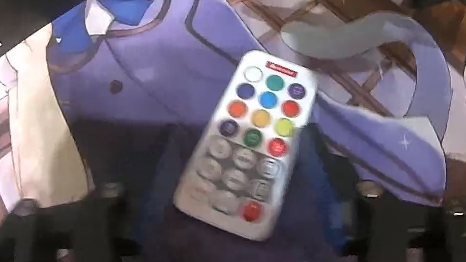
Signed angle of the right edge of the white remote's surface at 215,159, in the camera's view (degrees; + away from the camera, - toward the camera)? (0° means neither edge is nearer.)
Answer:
-5
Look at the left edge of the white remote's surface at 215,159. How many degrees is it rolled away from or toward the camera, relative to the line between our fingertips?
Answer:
away by 2 degrees
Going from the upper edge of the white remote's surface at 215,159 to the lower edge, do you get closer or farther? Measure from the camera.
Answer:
closer
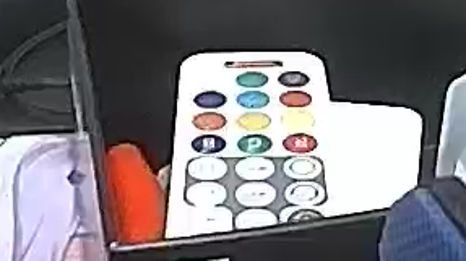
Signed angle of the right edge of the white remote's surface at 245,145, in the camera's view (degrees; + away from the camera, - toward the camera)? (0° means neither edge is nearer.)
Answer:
2
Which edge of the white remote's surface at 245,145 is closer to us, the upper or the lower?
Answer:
lower
